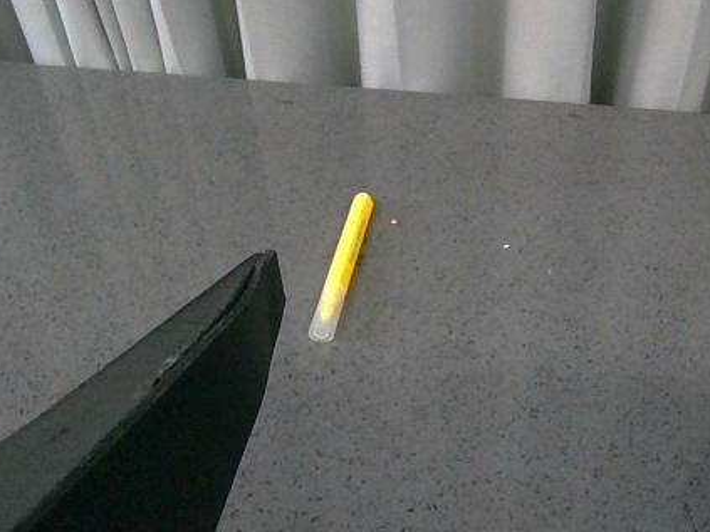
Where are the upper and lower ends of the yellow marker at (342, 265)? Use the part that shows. (365, 193) and (319, 341)
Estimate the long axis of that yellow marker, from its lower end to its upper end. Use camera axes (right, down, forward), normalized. x=0.20, y=-0.72, z=0.67
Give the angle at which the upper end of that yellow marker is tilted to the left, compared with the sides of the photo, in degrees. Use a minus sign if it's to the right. -17
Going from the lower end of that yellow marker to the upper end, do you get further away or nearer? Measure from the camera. further away
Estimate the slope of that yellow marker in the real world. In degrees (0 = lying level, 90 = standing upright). 4 degrees
